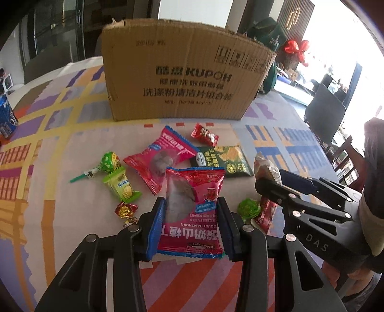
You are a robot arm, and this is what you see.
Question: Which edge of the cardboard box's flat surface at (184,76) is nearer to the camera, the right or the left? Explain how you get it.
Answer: Normal (right, down, forward): (0.19, 0.84, -0.51)
Result: left

